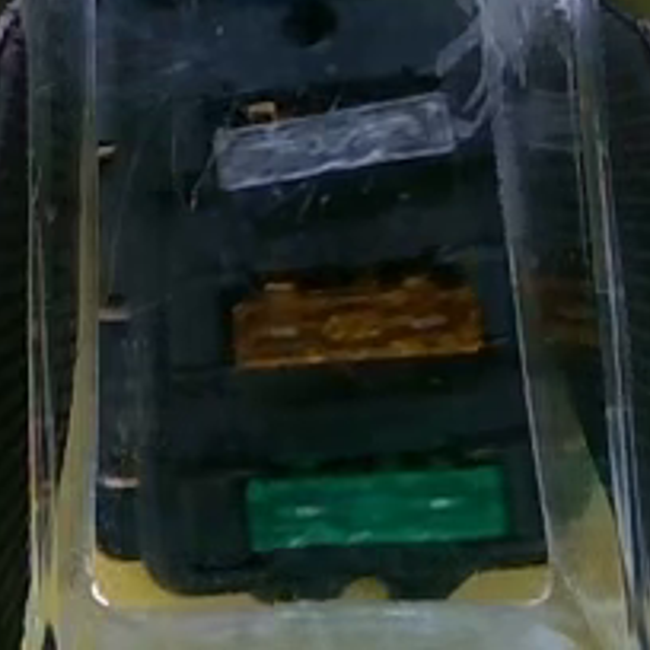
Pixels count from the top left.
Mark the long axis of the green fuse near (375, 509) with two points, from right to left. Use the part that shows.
(506, 503) and (246, 514)

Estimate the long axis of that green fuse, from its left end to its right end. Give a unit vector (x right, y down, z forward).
(1.00, -0.06, 0.04)

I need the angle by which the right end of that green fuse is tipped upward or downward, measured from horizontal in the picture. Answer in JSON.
{"direction": "up", "degrees": 2}

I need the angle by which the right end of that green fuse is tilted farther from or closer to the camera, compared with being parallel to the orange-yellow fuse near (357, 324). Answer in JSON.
{"direction": "farther", "degrees": 2}

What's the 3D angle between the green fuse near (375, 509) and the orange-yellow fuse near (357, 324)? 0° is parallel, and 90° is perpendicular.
2°

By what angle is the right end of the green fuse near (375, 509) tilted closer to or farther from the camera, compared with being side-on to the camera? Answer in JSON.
{"direction": "farther", "degrees": 4}

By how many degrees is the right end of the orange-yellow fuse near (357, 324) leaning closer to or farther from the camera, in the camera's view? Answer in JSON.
{"direction": "farther", "degrees": 2}

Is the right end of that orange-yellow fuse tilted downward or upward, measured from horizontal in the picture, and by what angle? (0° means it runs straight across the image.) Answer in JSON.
{"direction": "up", "degrees": 5}

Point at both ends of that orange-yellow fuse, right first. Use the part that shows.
(483, 314) and (232, 334)

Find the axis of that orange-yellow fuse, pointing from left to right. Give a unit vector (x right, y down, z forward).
(1.00, -0.09, 0.01)

